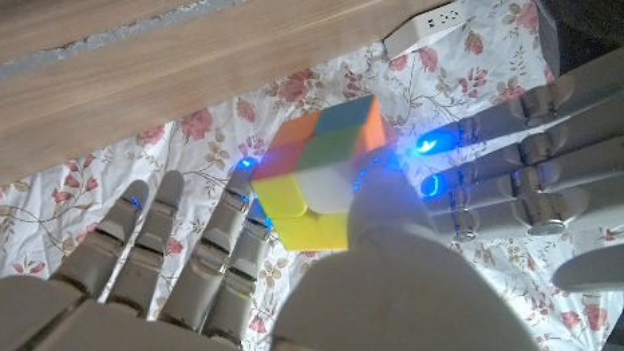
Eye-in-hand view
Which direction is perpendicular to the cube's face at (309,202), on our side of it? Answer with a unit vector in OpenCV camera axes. x=-0.19, y=0.57, z=-0.80
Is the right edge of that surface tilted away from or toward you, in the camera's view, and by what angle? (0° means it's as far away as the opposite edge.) 15° toward
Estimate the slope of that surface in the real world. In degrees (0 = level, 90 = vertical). 64°
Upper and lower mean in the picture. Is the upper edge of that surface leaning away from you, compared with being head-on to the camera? no
